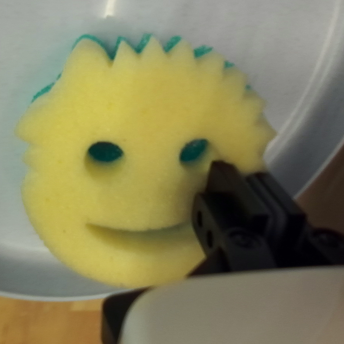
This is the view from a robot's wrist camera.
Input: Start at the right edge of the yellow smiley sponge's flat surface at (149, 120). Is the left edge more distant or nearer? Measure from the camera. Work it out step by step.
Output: Normal (right, down, forward): [0.28, 0.32, -0.90]
Result: Nearer
